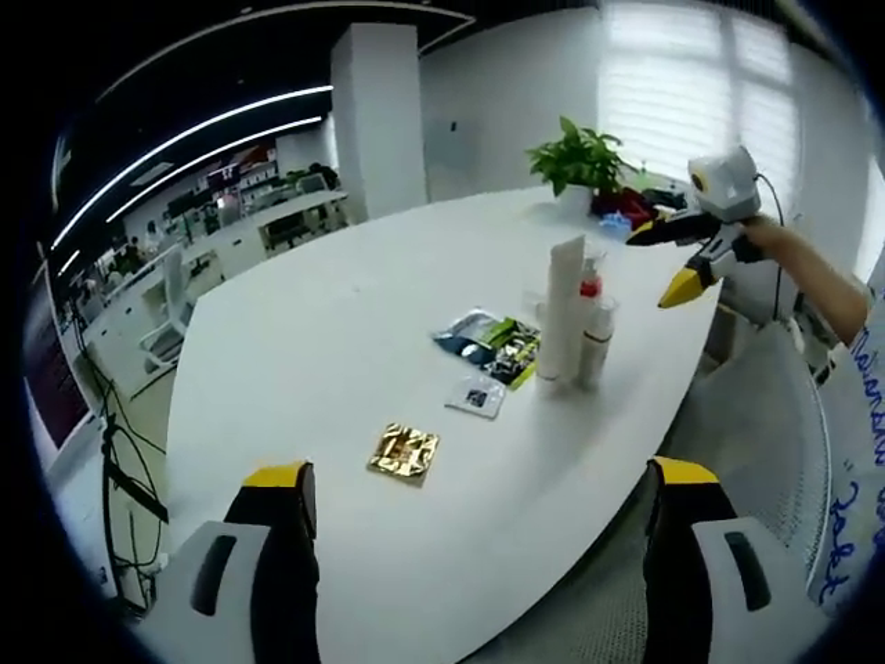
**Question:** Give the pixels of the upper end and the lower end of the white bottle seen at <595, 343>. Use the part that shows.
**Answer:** <603, 296> and <585, 389>

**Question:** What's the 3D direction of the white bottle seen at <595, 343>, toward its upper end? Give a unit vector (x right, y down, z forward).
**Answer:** (-0.15, -0.82, -0.56)

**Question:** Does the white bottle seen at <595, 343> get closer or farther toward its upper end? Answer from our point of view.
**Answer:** closer

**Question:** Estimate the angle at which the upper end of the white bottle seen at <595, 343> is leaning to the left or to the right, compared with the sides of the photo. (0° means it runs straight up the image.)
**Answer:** right by 11°

